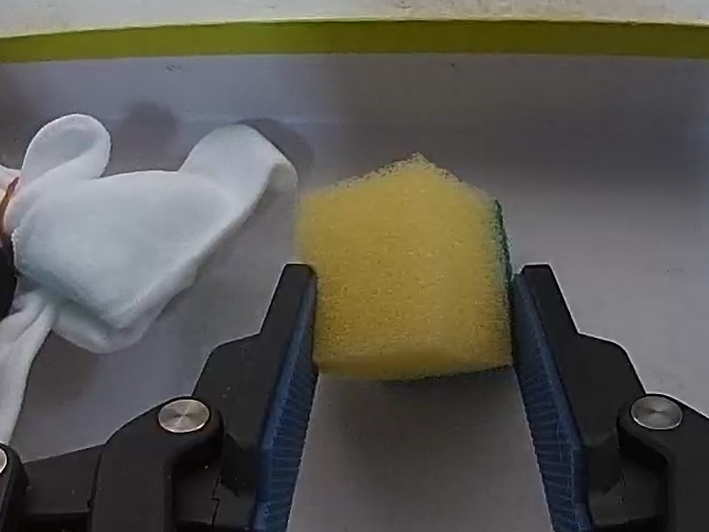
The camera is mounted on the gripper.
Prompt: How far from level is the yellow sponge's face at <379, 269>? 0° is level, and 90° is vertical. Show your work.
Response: Normal (right, down, forward): x=-0.45, y=-0.37, z=-0.81
Up: x=-0.24, y=-0.38, z=-0.90
Result: 13 degrees

